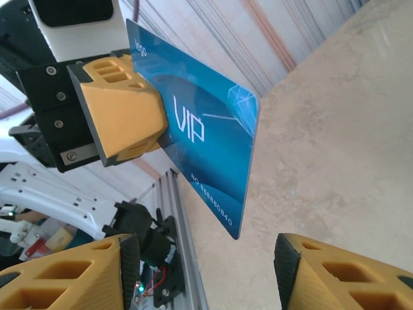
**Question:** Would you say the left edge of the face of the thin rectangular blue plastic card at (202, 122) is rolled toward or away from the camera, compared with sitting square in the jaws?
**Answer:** away

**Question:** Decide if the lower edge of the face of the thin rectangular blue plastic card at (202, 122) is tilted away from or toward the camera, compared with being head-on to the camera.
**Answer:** away

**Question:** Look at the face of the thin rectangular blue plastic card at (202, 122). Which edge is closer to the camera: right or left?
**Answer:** right

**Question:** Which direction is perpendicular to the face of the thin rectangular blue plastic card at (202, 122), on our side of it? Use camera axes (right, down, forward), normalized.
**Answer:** [-0.84, 0.33, -0.43]

